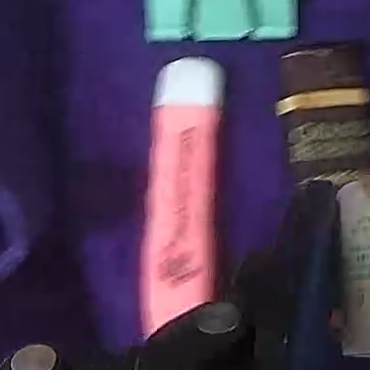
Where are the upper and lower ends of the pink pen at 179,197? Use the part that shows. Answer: 191,56 and 175,337
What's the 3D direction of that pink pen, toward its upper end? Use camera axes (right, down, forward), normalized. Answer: x=0.07, y=-0.95, z=0.29
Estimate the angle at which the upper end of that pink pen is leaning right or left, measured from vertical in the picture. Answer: 3 deg right
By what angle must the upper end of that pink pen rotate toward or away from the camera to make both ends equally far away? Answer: Turn it 16 deg toward the camera
